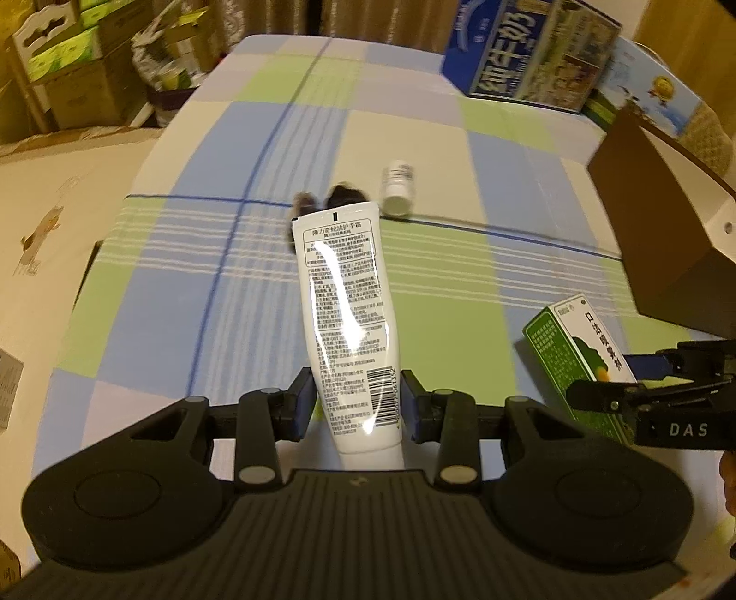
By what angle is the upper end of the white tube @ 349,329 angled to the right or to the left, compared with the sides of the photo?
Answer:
9° left.
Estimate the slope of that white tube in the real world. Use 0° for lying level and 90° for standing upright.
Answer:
12°.
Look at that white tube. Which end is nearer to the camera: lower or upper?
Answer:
Lower.
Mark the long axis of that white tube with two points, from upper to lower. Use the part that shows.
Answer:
330,206 and 369,452
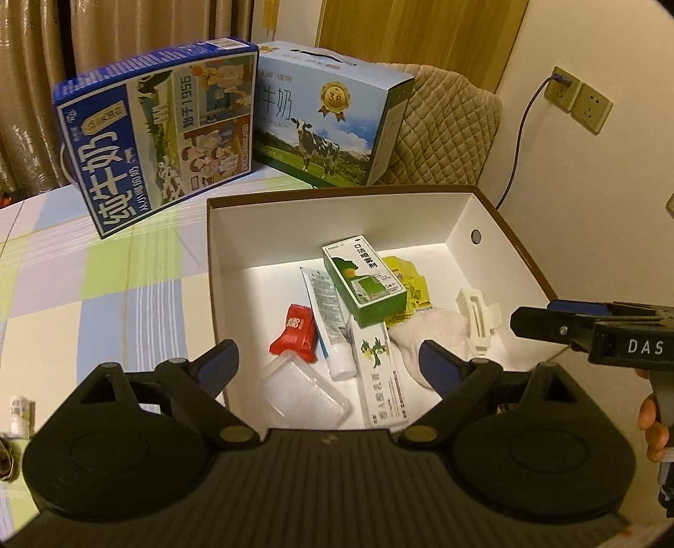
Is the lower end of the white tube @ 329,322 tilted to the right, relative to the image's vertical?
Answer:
Yes.
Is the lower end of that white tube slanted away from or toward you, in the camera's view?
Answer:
Toward.
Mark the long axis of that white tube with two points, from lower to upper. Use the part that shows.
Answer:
345,380 and 313,264
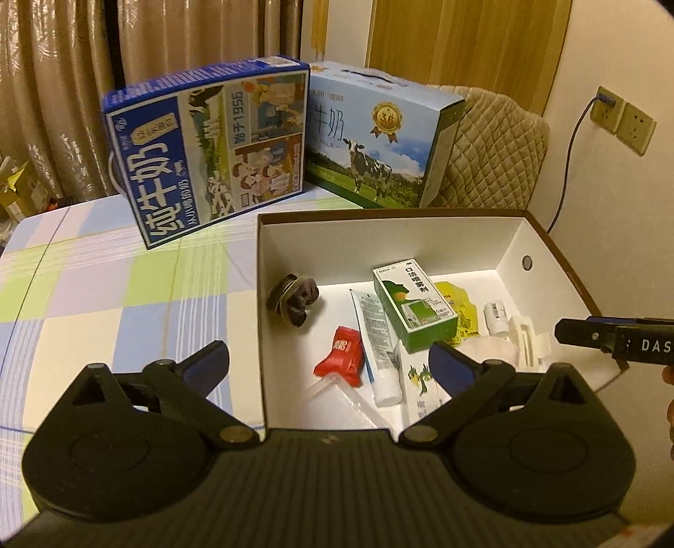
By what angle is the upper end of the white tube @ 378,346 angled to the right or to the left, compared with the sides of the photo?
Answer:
12° left.
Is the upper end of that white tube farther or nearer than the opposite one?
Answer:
Farther.
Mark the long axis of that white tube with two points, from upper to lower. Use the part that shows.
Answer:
364,287 and 390,405
